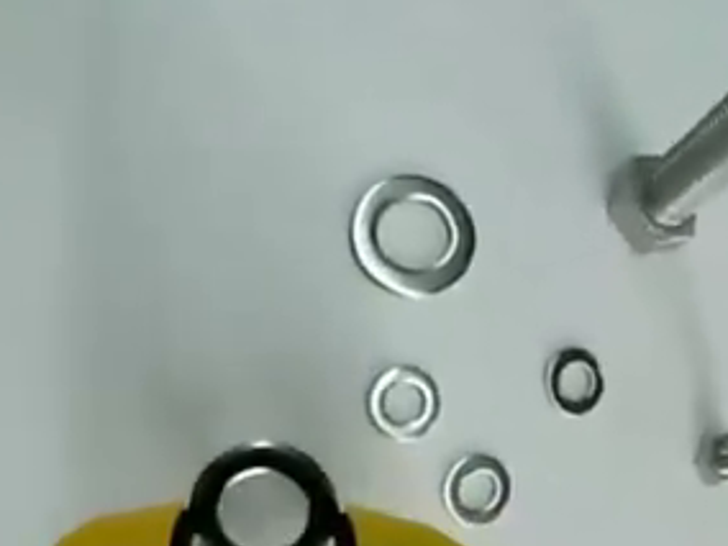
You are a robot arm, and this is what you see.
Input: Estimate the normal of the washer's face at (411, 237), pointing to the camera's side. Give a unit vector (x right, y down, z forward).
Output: x=0.10, y=-0.30, z=-0.95
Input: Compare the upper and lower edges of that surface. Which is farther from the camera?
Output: Upper.
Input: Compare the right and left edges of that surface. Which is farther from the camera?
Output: Right.
